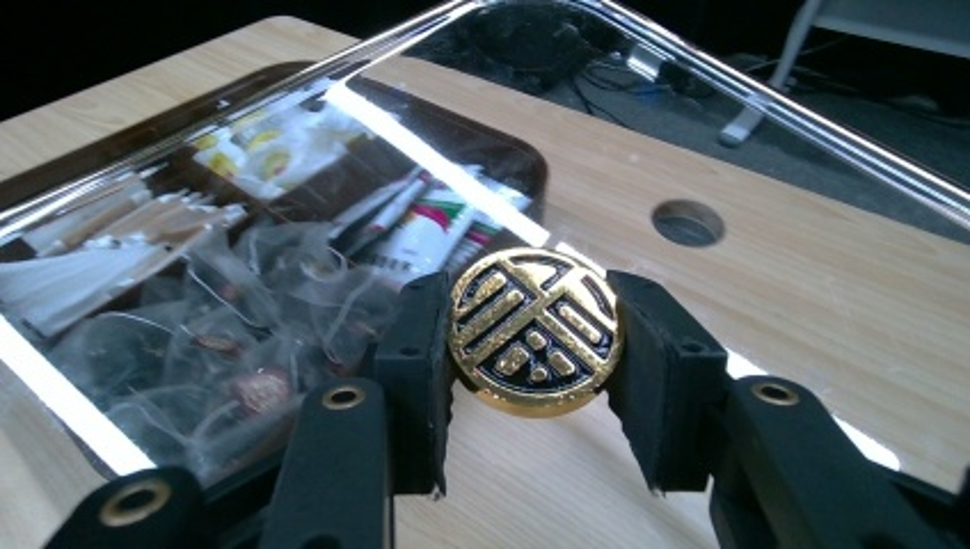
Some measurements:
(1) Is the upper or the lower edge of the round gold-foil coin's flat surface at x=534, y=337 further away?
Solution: Upper
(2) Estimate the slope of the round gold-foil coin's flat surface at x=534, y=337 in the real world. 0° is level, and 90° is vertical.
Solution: 14 degrees
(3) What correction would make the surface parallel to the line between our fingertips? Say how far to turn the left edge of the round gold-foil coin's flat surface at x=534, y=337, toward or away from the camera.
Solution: Turn it toward the camera by 6 degrees
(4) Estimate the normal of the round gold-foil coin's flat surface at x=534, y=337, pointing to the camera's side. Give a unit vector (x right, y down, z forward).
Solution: x=-0.09, y=-0.48, z=-0.87
